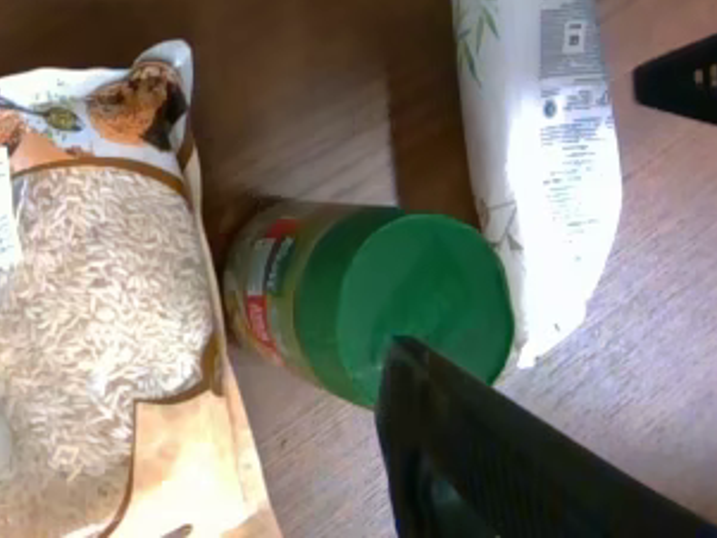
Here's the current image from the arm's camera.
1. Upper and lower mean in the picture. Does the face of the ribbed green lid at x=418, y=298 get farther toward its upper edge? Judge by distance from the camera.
no
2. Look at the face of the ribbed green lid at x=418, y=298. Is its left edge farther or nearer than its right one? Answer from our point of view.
nearer
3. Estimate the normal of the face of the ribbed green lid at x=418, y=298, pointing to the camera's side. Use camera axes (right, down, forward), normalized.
[0.56, 0.11, -0.82]
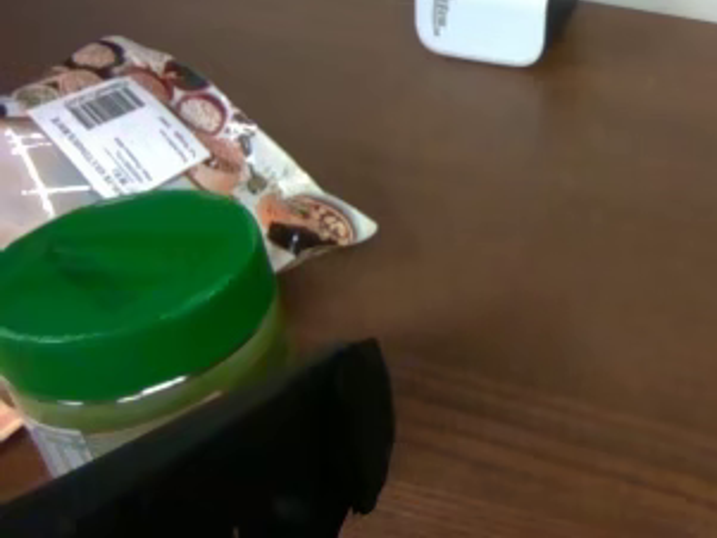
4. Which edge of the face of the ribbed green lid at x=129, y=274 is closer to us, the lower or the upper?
the lower edge
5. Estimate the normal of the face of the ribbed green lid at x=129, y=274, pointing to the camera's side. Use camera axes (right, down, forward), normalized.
[-0.15, -0.76, -0.64]
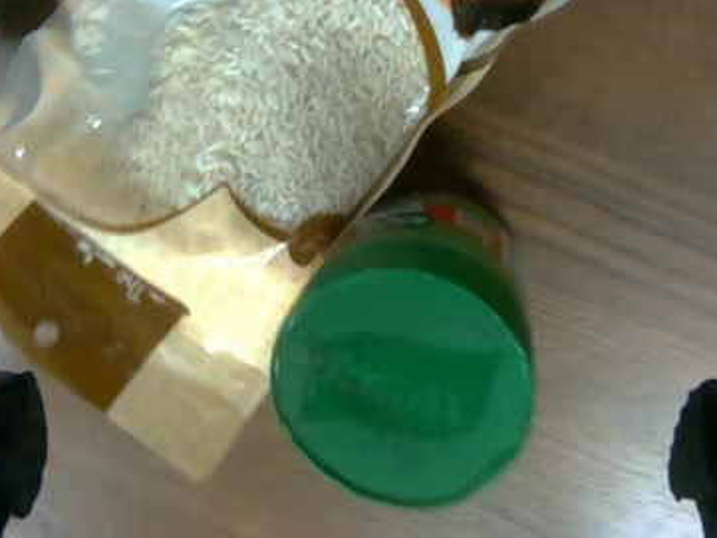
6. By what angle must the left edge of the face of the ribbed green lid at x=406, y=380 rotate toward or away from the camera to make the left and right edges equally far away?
turn it 8° toward the camera
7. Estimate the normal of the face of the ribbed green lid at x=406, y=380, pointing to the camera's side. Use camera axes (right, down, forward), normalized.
[-0.18, 0.34, -0.92]
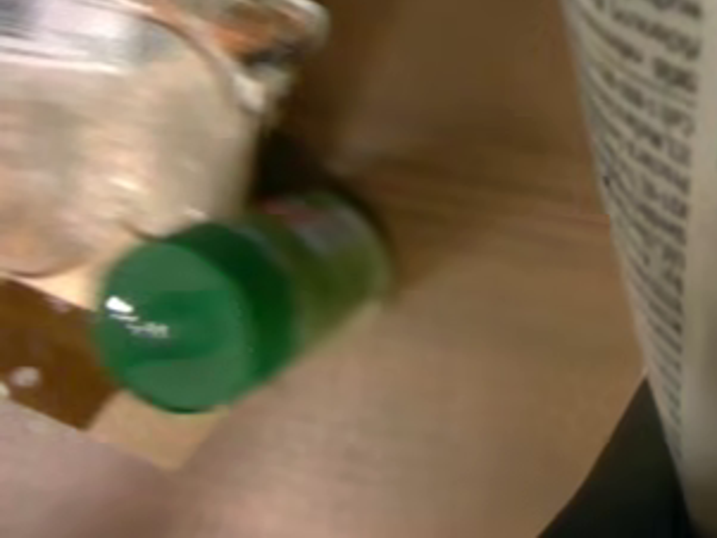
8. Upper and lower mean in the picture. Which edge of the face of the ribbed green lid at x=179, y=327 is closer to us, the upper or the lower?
the upper edge
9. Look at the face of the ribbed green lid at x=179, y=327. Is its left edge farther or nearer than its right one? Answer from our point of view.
farther
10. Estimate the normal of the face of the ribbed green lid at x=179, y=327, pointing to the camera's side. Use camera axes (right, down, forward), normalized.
[-0.54, 0.29, -0.79]
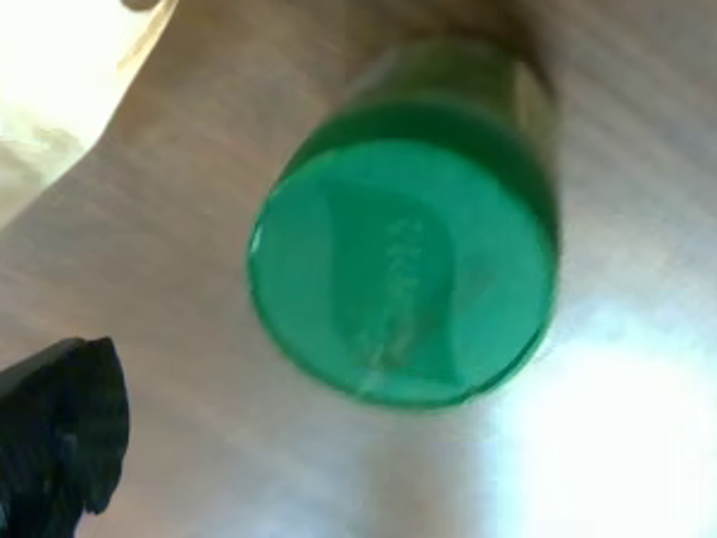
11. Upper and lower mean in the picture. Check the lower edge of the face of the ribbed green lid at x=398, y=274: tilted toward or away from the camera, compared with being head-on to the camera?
away from the camera
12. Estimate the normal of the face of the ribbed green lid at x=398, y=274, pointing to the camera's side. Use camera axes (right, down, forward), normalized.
[-0.22, 0.50, -0.84]
